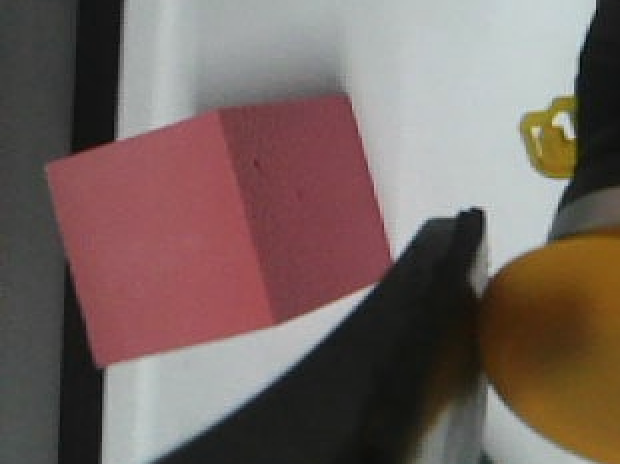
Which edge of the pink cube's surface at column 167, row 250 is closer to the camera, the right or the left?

Right

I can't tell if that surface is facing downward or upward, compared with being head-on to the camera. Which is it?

Down

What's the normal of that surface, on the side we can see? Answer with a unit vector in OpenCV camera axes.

(-0.56, 0.20, -0.80)

